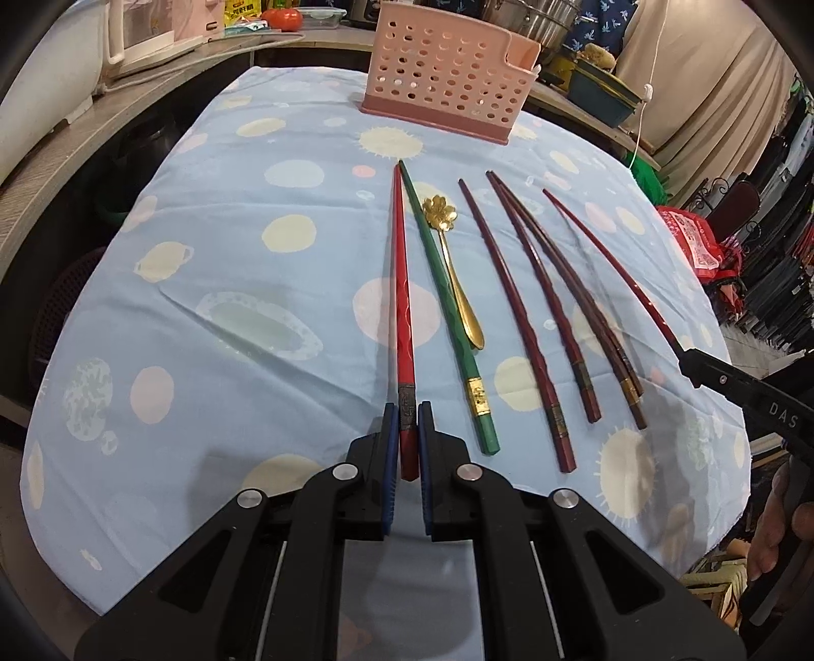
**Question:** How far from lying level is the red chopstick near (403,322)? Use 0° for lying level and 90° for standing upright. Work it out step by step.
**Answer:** Ends: upper (396,164); lower (411,480)
Axis, lower to upper (right, down, forward): (-0.05, -0.80, 0.60)
Up: (0.21, -0.48, -0.85)
Result: 8°.

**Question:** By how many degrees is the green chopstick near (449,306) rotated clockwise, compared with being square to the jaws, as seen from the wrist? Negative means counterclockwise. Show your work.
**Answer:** Ends: upper (399,161); lower (492,455)
Axis, lower to upper (right, down, forward): (-0.20, -0.87, 0.46)
Fingers: (-0.01, -0.27, 0.96)
Result: -15

